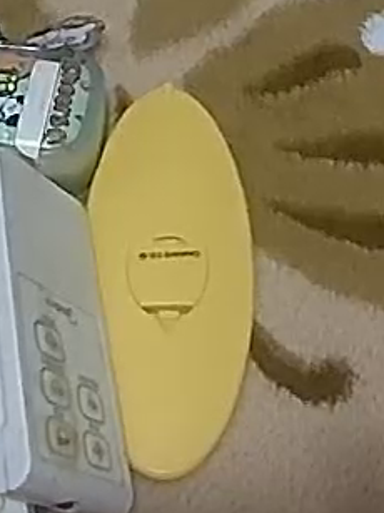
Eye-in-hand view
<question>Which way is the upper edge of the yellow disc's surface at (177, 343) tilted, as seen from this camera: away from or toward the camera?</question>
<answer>away</answer>
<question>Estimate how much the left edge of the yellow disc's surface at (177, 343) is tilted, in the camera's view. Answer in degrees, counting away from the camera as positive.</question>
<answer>-7</answer>
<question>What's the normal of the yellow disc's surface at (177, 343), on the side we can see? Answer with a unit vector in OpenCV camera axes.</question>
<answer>[0.12, -0.48, -0.87]</answer>
